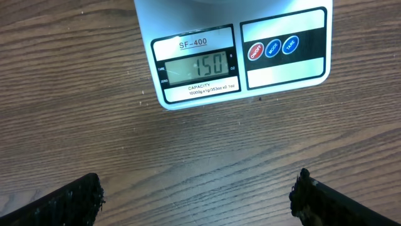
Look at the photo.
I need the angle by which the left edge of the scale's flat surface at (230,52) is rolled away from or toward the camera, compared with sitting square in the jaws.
0 degrees
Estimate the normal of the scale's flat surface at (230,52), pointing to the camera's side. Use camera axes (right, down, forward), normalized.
[0.00, 0.33, -0.95]
